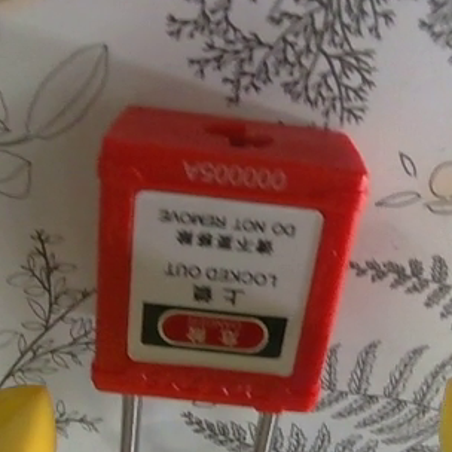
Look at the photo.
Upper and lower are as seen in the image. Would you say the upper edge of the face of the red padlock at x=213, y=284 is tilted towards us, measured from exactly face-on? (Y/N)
Y
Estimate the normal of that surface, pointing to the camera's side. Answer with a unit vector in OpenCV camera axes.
[-0.02, 0.44, -0.90]
